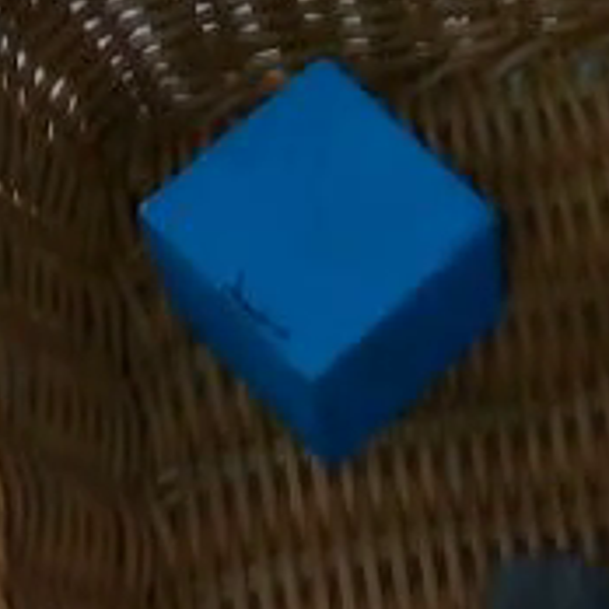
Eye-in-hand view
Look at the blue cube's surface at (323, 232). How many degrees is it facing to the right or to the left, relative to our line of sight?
To the left by 6 degrees
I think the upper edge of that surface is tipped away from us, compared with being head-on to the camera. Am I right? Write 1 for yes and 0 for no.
1
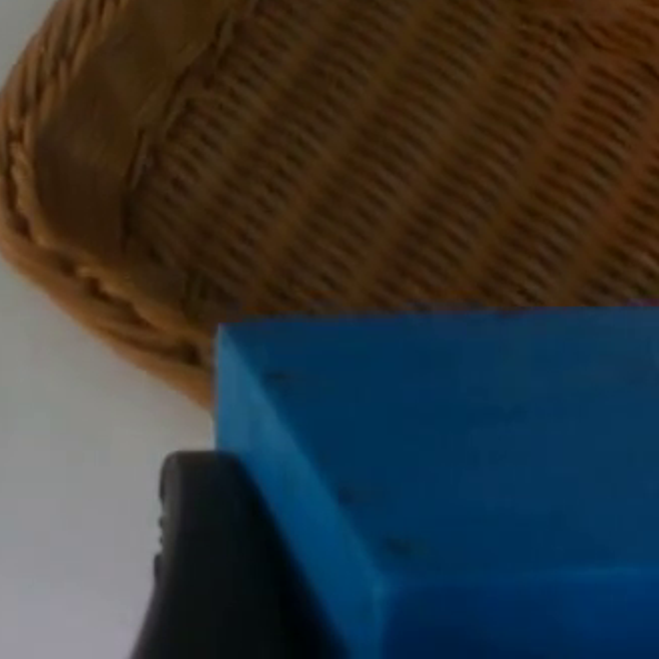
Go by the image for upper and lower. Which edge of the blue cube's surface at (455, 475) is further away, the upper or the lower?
The upper edge
